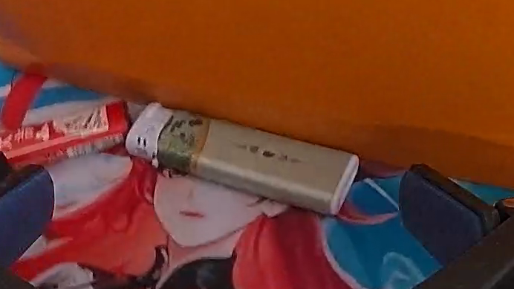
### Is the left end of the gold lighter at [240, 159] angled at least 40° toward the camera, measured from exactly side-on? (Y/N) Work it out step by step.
Ends: left [129, 125]; right [352, 189]
Axis, right to left (right, down, forward): [-0.89, -0.25, 0.37]
Result: N

